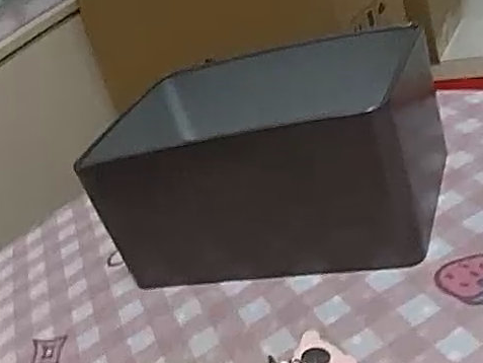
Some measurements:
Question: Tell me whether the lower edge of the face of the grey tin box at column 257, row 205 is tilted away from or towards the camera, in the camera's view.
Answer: Away

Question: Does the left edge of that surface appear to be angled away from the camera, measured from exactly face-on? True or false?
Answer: True

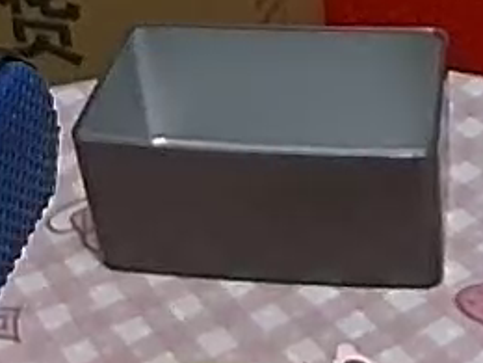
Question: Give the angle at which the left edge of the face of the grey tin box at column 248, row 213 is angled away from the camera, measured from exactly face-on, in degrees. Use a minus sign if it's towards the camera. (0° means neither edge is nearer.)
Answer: 14

